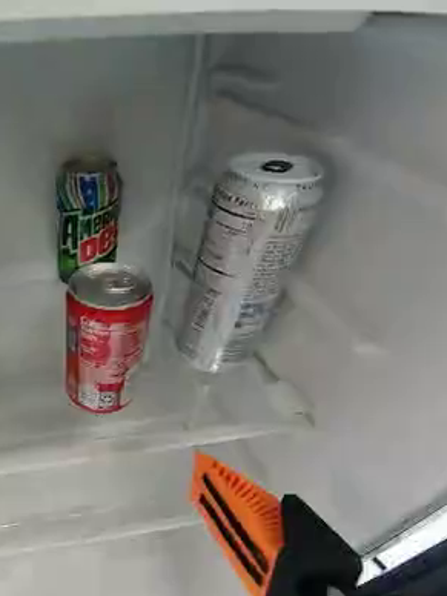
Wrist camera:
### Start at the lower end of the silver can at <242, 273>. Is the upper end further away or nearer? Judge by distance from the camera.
Nearer.

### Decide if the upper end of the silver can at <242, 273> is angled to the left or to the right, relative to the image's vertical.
To the right.

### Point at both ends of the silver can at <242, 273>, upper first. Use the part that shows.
<281, 153> and <208, 372>

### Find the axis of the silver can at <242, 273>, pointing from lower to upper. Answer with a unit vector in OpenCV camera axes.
(0.21, -0.84, -0.50)

